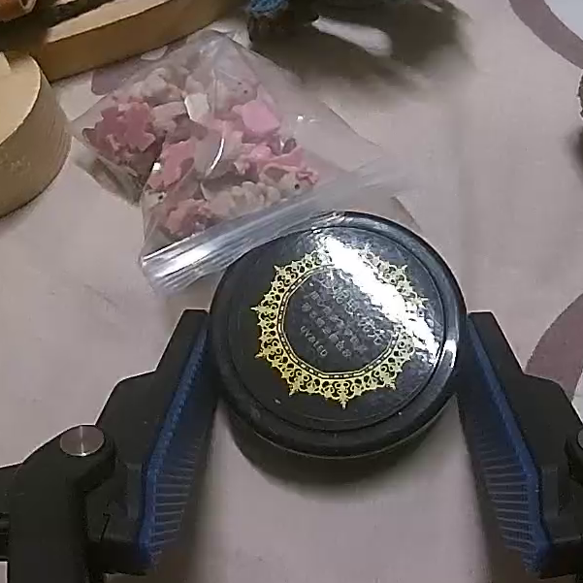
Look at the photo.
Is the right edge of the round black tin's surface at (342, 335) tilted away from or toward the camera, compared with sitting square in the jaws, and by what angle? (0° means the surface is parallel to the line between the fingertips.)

toward by 3°

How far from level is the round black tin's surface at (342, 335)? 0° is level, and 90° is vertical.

5°

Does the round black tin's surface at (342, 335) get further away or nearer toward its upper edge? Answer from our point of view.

further away

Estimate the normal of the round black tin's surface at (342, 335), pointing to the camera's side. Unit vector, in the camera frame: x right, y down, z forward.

(-0.12, -0.32, -0.94)

